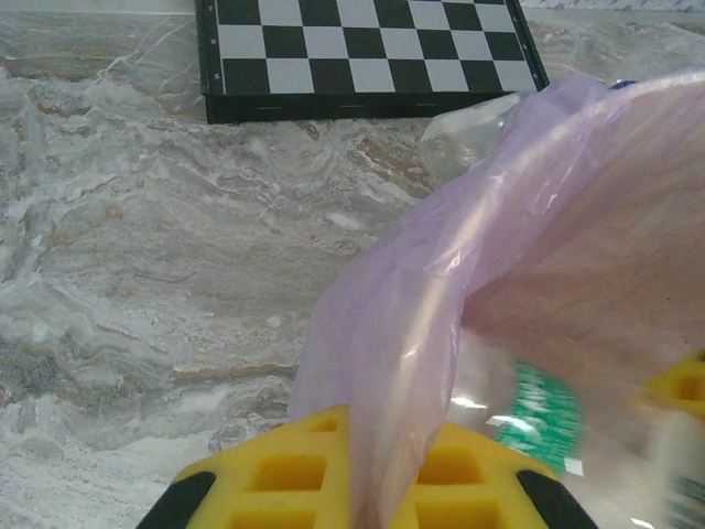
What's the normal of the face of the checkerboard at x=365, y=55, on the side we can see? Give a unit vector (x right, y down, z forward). [0.18, -0.31, -0.93]
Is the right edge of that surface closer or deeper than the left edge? Deeper
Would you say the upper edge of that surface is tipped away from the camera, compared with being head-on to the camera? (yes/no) Yes
